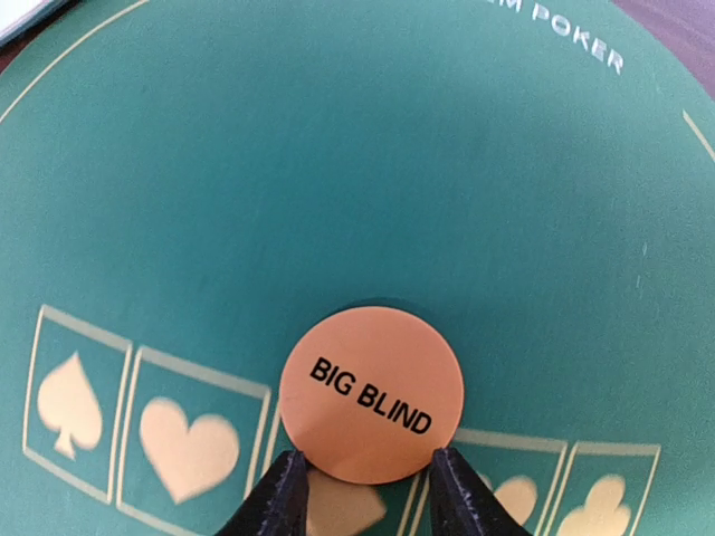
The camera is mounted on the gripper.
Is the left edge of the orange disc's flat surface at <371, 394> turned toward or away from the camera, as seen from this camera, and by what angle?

toward by 2°

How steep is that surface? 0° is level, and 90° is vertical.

2°

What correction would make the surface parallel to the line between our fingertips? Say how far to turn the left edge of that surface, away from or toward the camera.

turn it away from the camera by 2°

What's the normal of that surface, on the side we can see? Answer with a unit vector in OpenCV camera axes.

x=0.00, y=-0.15, z=-0.99

